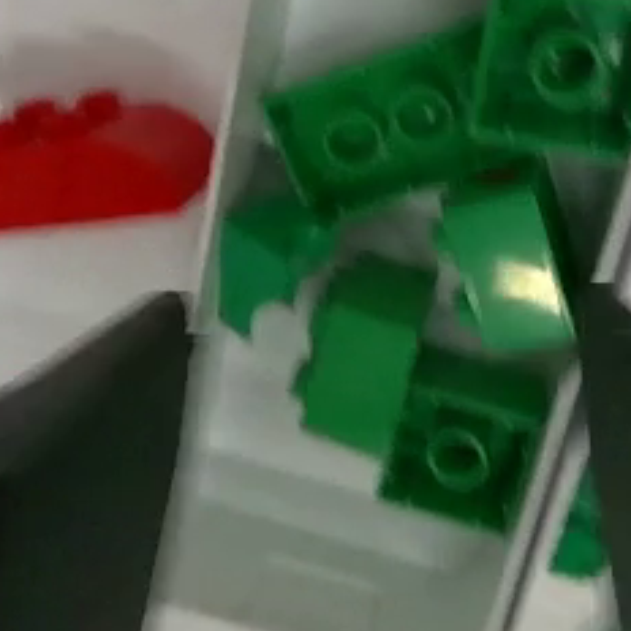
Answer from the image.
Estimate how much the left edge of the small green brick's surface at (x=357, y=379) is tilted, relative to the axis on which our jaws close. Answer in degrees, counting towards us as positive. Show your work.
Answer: Normal (right, down, forward): x=-0.26, y=0.40, z=-0.88
Line between the fingertips: x=0.99, y=-0.01, z=-0.11
Result: -9
